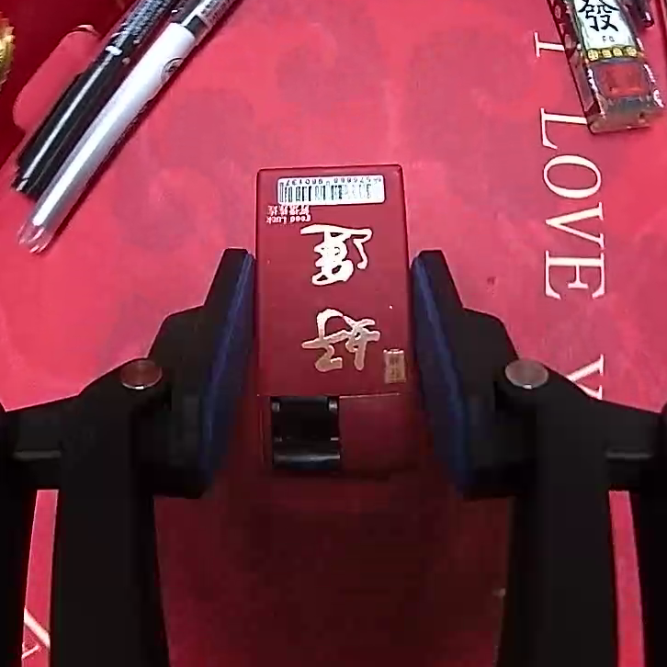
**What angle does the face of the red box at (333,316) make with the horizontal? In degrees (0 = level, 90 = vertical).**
2 degrees.

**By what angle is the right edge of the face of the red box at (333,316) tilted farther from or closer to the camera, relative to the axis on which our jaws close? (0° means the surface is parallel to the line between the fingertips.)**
1 degree closer.

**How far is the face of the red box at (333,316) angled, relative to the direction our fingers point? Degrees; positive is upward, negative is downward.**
41

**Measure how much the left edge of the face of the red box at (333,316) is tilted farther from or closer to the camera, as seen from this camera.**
0 degrees.

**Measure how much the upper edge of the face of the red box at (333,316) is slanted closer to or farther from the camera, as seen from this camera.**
6 degrees farther.

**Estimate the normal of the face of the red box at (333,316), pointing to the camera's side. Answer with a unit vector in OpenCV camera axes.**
x=0.00, y=-0.07, z=-1.00

